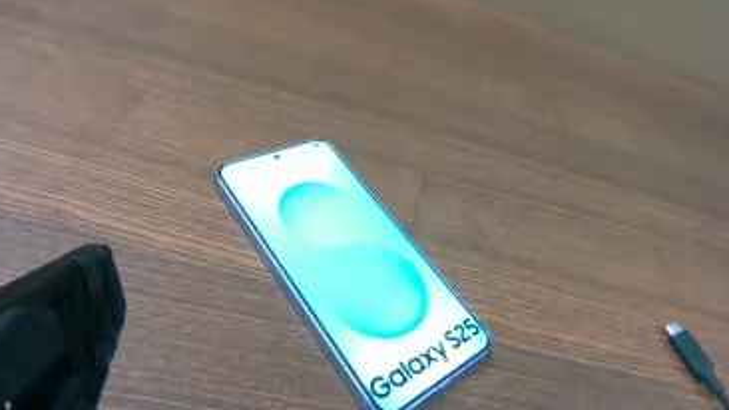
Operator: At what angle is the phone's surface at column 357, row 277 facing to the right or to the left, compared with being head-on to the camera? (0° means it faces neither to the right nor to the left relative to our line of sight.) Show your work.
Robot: Normal (right, down, forward): [0.28, -0.66, -0.70]
Result: 19 degrees to the right
